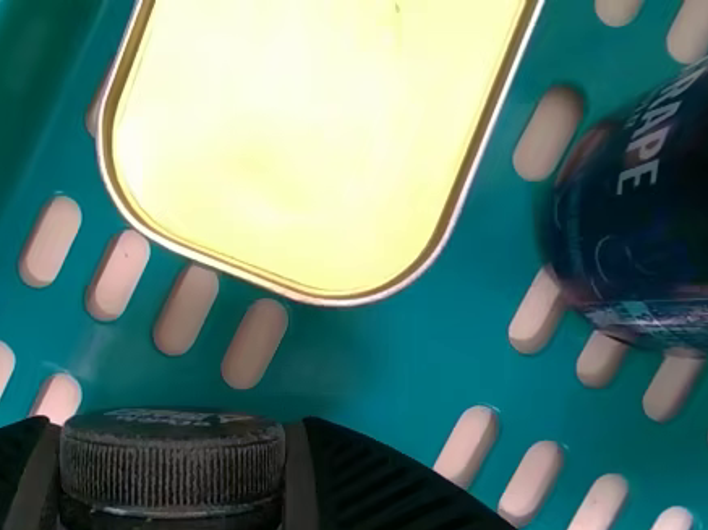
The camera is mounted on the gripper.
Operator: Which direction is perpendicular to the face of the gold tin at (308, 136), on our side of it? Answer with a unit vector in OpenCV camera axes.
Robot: (0.21, -0.09, -0.97)
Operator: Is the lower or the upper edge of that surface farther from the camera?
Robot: upper
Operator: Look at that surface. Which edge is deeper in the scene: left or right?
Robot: right
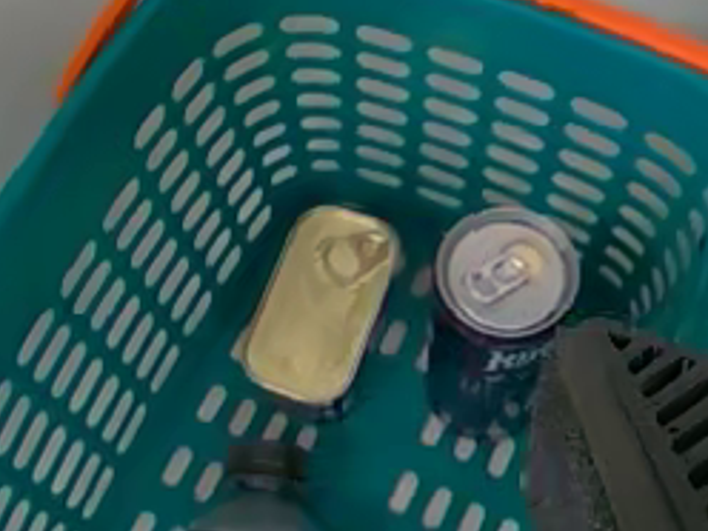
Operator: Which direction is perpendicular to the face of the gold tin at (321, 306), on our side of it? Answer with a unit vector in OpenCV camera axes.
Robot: (-0.03, -0.41, -0.91)
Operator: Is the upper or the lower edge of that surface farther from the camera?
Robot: upper
